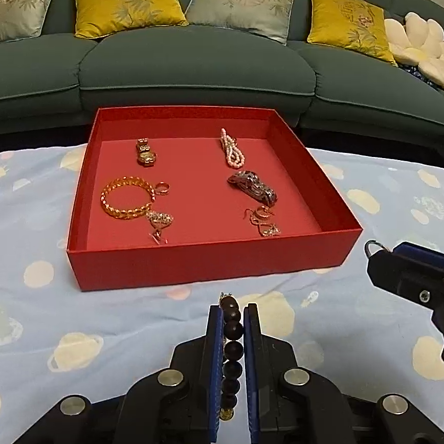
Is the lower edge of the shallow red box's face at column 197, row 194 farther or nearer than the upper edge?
nearer
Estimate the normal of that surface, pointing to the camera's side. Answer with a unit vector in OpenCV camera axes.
(0.13, -0.71, -0.69)
